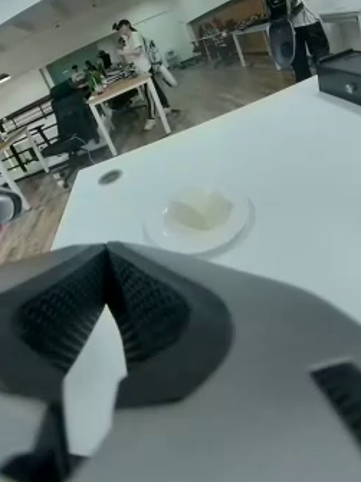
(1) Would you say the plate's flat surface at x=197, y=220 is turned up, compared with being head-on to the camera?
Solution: Yes.
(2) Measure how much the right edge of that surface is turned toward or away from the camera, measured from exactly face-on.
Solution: Toward the camera by 13°.
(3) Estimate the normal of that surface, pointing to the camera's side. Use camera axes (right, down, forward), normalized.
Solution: x=-0.21, y=-0.62, z=-0.76
